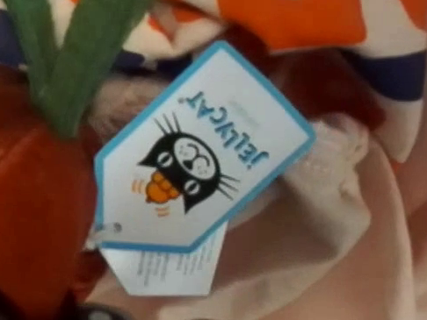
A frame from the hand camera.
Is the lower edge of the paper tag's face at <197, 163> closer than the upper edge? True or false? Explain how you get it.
Normal (right, down, forward): (0.30, 0.25, -0.92)
Result: false

